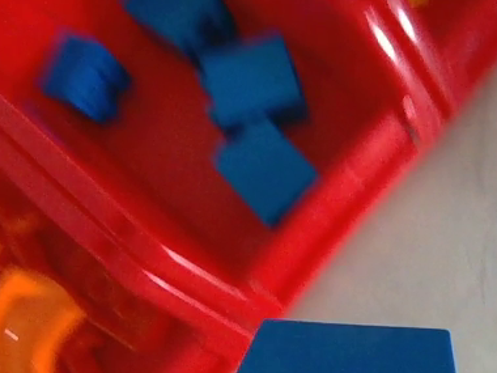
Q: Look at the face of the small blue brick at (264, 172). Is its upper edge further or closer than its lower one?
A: Further.
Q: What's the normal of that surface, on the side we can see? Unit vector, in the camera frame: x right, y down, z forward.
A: (-0.28, -0.25, -0.93)
